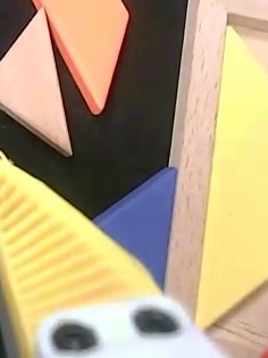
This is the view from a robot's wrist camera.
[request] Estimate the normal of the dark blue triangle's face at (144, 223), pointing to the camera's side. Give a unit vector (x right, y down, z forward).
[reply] [0.36, -0.15, -0.92]
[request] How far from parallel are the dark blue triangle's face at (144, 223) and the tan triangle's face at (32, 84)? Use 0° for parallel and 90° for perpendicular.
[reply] 7°
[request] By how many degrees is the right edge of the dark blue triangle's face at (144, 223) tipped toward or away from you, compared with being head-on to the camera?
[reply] away by 22°
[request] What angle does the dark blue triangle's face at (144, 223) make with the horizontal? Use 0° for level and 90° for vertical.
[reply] 5°
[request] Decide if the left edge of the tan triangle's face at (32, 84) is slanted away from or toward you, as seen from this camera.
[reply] toward
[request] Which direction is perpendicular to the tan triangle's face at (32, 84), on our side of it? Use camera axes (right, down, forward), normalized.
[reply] [0.40, -0.04, -0.92]
